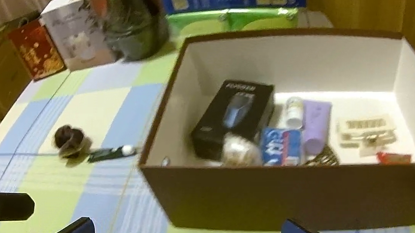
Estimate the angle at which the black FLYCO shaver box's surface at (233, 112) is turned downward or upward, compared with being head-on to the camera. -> 48° upward
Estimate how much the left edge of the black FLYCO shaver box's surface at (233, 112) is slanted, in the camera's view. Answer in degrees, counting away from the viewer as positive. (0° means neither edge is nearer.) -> 8
